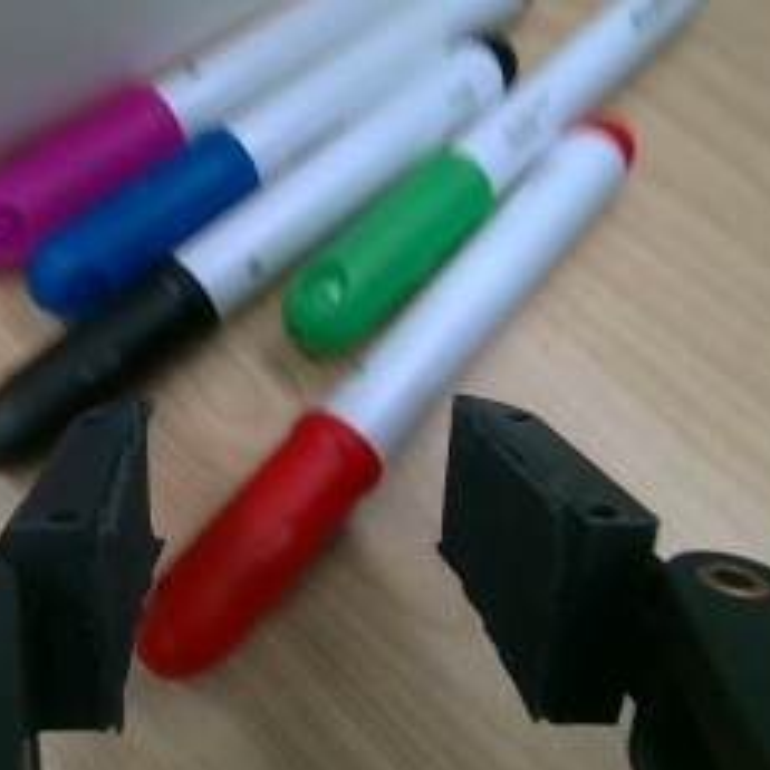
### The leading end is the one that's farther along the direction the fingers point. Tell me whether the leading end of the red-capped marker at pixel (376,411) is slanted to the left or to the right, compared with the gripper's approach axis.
Right

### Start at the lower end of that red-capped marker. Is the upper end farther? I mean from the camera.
Yes

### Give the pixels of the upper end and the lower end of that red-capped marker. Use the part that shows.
(624,127) and (150,666)

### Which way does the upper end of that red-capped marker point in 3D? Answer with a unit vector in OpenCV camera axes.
x=0.59, y=-0.68, z=0.44

